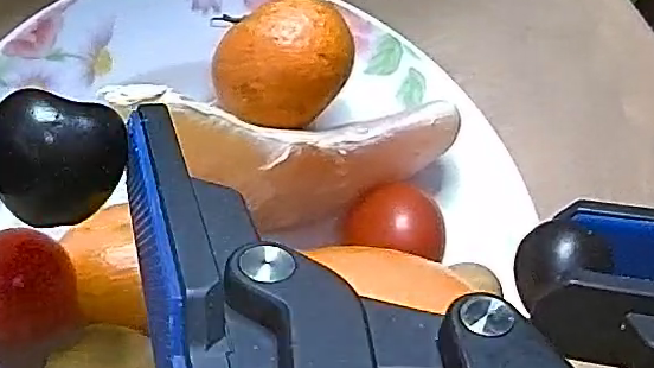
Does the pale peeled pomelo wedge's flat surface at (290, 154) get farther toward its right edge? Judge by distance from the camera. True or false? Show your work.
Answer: Normal (right, down, forward): (0.50, 0.52, -0.70)
Result: true
